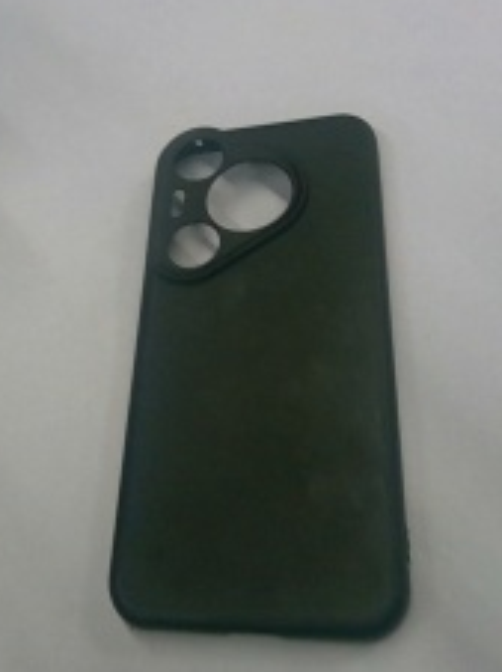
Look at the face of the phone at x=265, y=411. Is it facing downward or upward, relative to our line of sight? up
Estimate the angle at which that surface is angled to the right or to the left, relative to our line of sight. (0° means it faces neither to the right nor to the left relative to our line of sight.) 10° left
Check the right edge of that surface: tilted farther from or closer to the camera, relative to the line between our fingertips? closer
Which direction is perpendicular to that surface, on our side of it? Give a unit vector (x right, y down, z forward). x=-0.19, y=-0.42, z=-0.89
